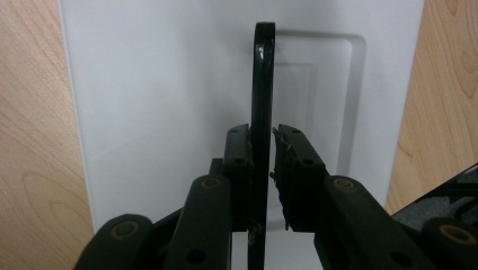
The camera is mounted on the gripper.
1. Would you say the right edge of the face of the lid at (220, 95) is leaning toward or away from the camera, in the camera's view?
away from the camera
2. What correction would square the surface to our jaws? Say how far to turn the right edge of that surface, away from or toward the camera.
turn it 13 degrees toward the camera
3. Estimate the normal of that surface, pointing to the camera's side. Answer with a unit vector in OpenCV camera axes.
x=0.23, y=0.27, z=-0.94
